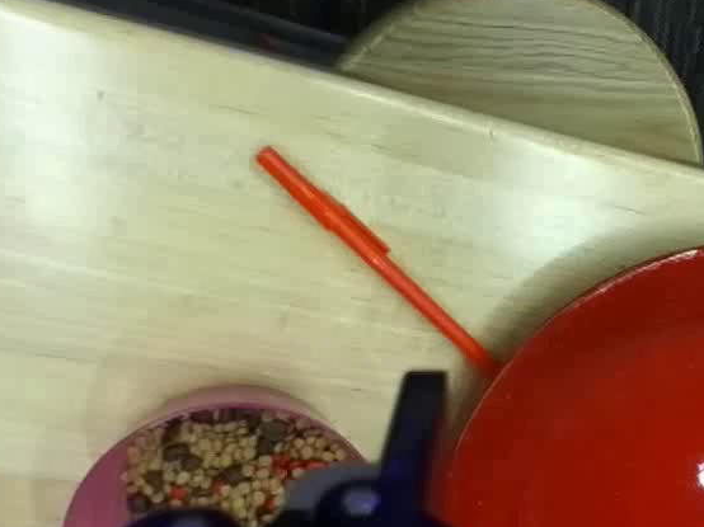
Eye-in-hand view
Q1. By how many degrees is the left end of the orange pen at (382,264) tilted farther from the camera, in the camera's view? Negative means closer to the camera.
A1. -17

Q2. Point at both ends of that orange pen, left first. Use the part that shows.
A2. (261,148) and (497,373)

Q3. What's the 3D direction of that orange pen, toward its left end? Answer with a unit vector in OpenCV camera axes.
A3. x=-0.70, y=-0.67, z=-0.26

